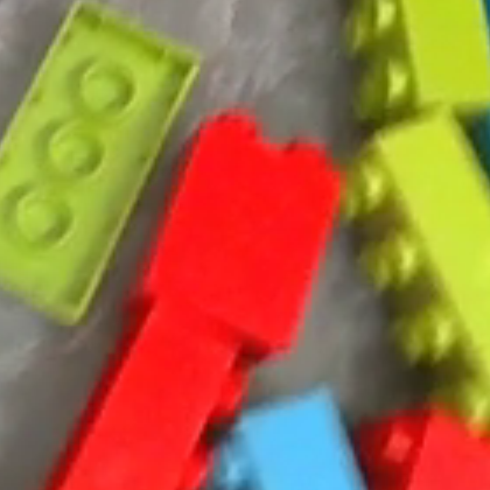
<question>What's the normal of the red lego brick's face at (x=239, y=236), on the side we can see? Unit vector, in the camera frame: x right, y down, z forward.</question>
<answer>x=0.24, y=-0.16, z=-0.96</answer>
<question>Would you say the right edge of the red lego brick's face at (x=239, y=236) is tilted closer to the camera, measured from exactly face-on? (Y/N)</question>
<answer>N</answer>
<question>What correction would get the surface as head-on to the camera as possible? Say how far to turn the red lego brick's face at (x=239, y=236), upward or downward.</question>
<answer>turn it downward by 10°</answer>
